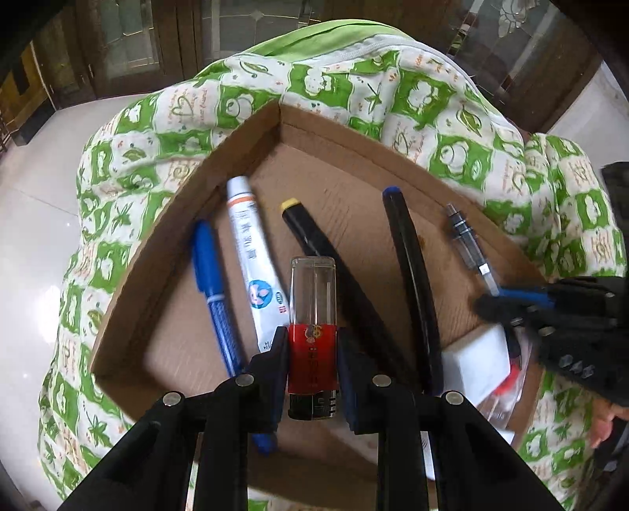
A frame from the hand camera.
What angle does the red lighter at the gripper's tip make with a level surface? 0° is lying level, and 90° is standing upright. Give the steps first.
Ends: upper (314,256); lower (309,420)
Axis, lower to upper (right, down, forward): (0.02, -0.95, 0.30)
Up: (0.19, -0.33, -0.93)
Result: 2 degrees
